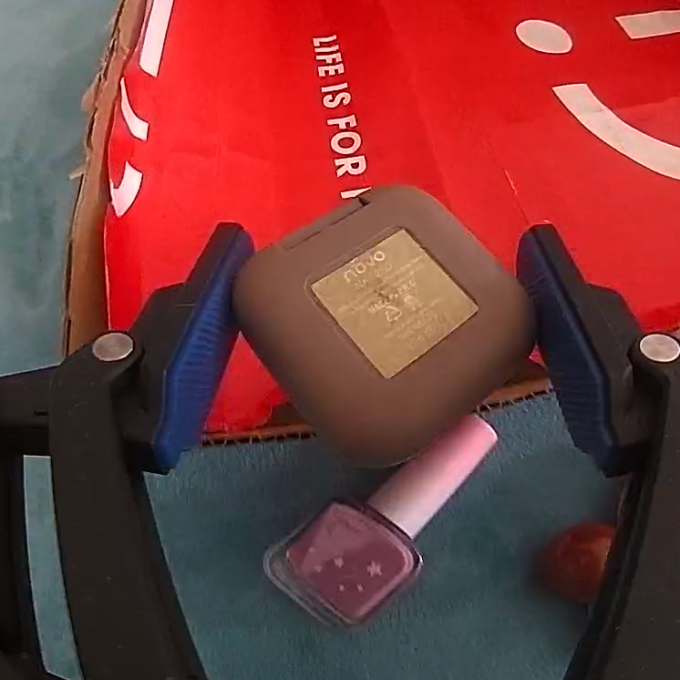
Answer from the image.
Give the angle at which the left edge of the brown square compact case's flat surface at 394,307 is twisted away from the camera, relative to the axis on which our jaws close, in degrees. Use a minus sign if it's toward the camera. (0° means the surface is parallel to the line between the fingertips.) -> -5
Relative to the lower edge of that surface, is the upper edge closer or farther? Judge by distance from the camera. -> farther
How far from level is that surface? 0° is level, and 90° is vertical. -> 8°
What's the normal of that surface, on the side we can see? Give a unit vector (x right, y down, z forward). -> x=0.04, y=-0.30, z=-0.95
